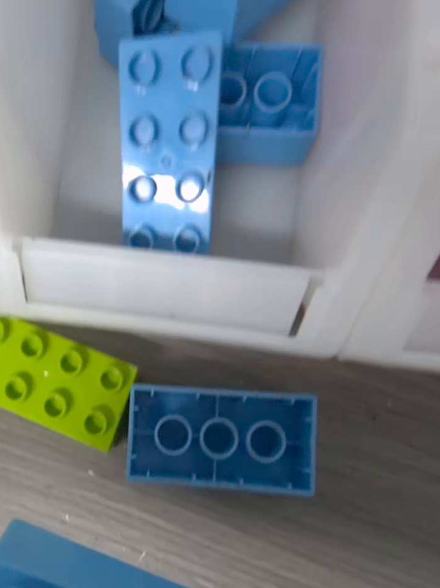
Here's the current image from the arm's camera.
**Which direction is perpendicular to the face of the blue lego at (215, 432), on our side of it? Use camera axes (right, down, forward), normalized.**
[0.12, -0.24, -0.97]

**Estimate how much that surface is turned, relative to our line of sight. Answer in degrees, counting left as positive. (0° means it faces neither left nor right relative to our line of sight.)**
-6

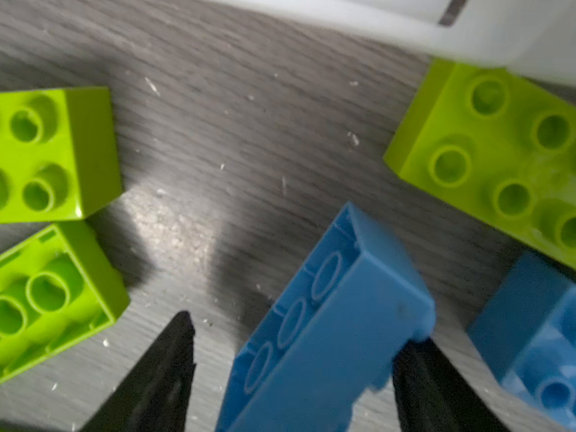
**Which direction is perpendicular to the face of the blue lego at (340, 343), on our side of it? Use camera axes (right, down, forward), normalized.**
[-0.03, 0.34, -0.94]

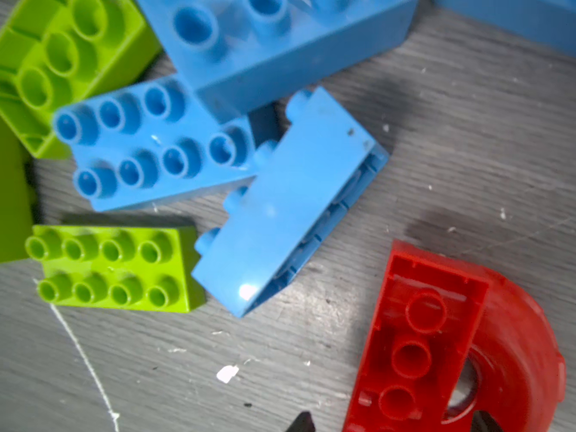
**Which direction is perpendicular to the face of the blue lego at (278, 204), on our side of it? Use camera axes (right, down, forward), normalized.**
[-0.46, 0.07, -0.88]

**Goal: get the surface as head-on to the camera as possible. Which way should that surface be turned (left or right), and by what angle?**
Turn it right by 29 deg

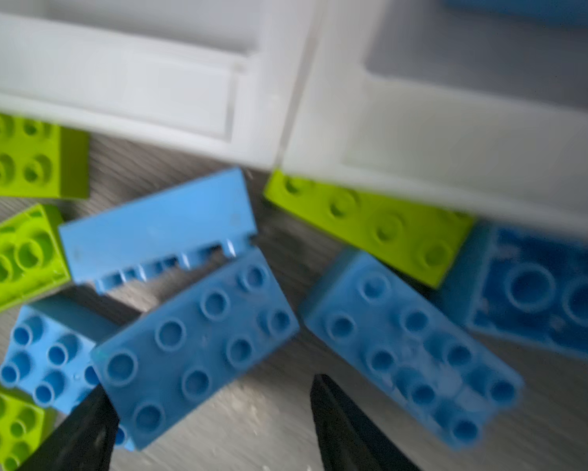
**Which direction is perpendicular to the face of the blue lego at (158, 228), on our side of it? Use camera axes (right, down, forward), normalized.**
[0.16, 0.06, -0.99]

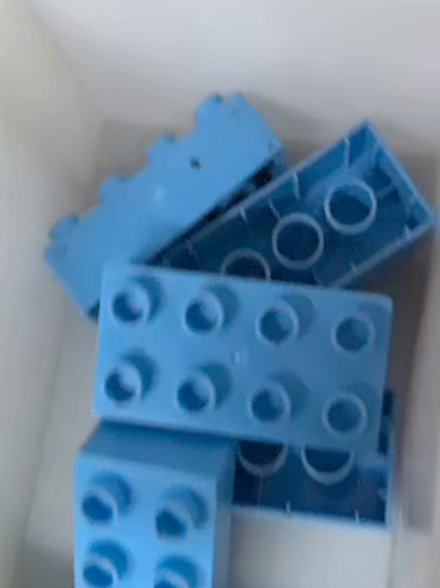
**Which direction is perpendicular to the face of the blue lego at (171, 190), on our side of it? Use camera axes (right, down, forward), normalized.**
[-0.18, -0.24, -0.95]

